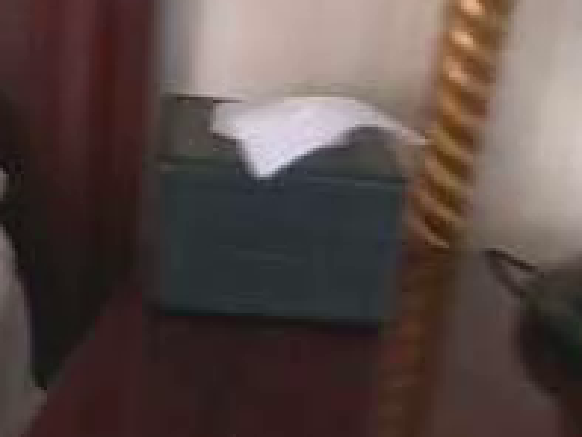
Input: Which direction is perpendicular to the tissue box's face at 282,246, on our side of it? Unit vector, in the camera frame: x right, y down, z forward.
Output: (0.04, 0.35, -0.94)
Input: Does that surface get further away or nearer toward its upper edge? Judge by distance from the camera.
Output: nearer
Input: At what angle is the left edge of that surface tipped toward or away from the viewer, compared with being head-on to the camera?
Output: 2 degrees toward the viewer
